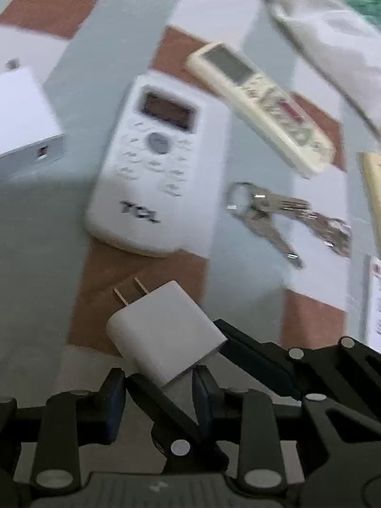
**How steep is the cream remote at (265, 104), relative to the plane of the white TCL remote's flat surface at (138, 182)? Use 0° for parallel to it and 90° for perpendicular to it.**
1 degree

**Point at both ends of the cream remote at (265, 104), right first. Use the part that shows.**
(324, 170) and (199, 45)

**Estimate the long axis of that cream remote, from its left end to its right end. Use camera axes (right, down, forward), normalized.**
[0.71, 0.69, 0.16]

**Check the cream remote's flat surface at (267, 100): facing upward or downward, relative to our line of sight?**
upward

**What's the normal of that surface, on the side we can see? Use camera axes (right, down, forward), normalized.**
[0.43, -0.24, -0.87]

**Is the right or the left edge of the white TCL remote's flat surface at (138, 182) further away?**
the right edge

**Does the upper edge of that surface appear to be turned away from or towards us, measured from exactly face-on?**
away from us

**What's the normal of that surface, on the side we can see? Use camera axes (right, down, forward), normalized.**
[0.46, -0.25, -0.85]

